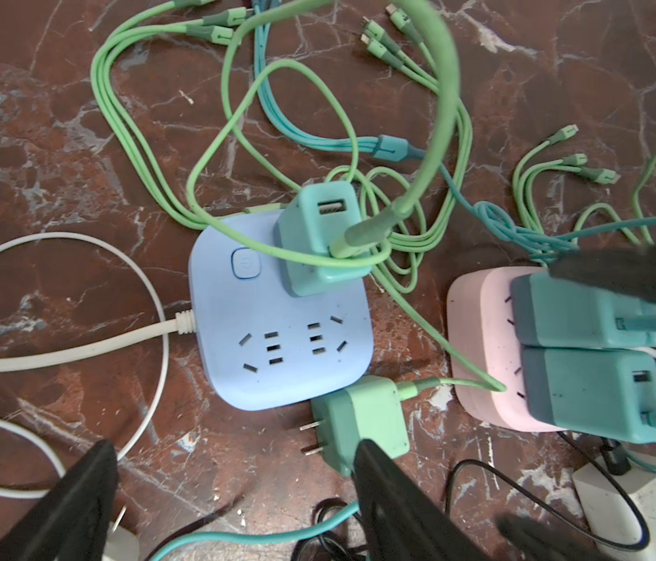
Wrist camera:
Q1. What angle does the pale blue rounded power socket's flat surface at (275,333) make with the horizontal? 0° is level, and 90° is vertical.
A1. 1 degree

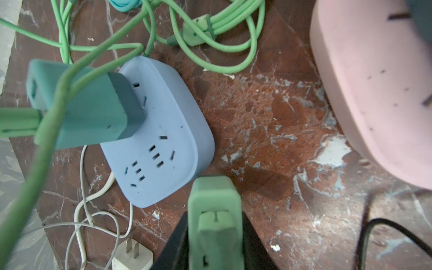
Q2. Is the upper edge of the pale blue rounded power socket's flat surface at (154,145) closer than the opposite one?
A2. yes

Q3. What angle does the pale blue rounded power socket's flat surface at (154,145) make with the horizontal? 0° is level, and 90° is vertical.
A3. 1 degree

